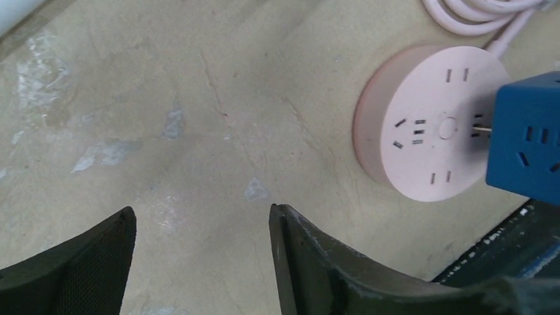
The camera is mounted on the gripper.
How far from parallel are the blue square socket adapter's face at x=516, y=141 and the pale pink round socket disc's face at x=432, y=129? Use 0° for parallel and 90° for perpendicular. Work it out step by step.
Normal (right, down, forward): (-0.87, 0.17, -0.46)
Other normal: (0.38, 0.28, -0.88)
Result: 83°
